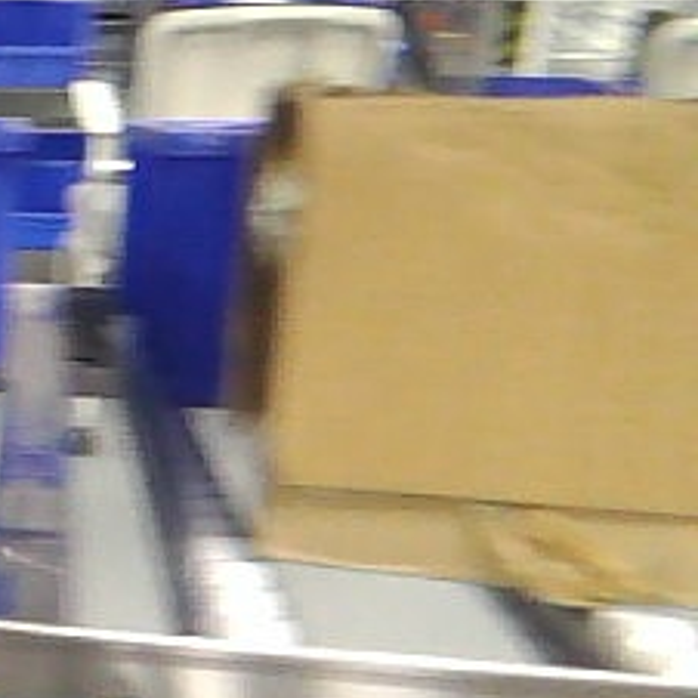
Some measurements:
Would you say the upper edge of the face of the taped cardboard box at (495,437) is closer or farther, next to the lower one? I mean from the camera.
Farther
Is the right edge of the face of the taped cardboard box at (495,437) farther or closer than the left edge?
Farther
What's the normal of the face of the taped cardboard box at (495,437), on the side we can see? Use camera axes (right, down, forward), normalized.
(0.15, -0.36, -0.92)
